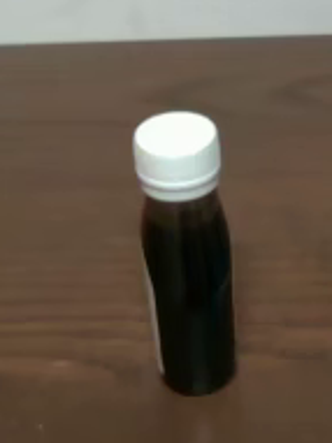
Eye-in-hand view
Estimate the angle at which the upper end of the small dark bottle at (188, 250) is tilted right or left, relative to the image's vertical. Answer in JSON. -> {"direction": "left", "degrees": 5}
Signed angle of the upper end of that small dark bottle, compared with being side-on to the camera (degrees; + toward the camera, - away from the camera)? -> 34
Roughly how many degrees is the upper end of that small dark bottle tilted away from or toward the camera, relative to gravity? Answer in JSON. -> {"direction": "away", "degrees": 6}
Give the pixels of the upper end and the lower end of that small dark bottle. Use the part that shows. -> (175, 112) and (201, 394)
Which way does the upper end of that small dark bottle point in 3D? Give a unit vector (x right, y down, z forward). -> (-0.10, -0.86, -0.51)
